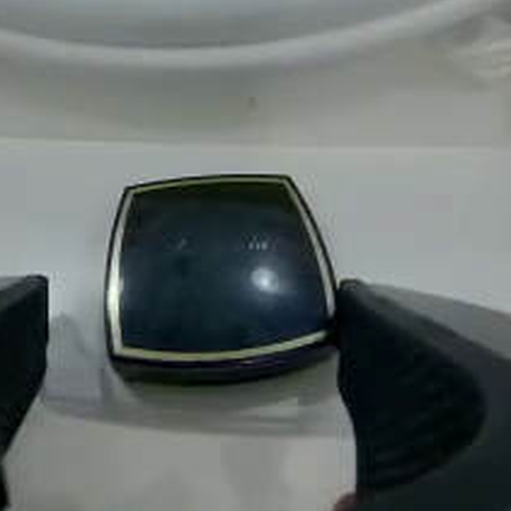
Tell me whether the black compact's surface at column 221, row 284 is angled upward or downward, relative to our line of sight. Up.
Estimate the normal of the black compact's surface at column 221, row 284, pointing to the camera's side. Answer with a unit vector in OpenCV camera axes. (0.08, -0.43, -0.90)
